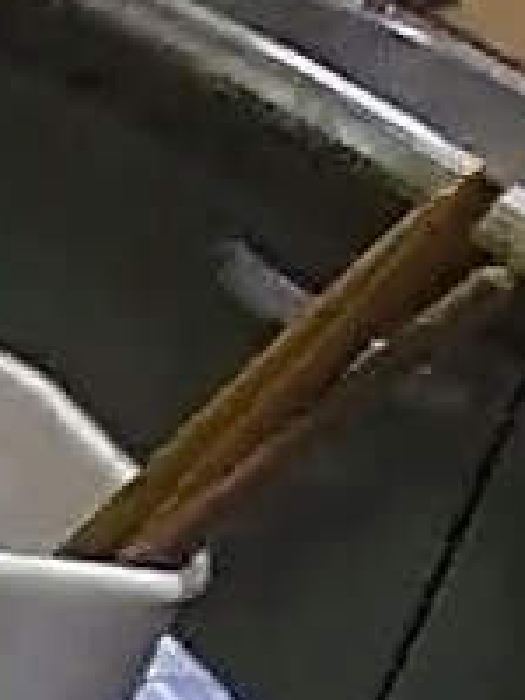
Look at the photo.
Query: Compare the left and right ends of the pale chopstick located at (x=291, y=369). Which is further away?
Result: left
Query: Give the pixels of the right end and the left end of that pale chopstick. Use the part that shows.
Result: (x=499, y=180) and (x=80, y=560)
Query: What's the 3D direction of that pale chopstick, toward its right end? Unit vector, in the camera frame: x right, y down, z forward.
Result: (0.70, -0.65, -0.28)
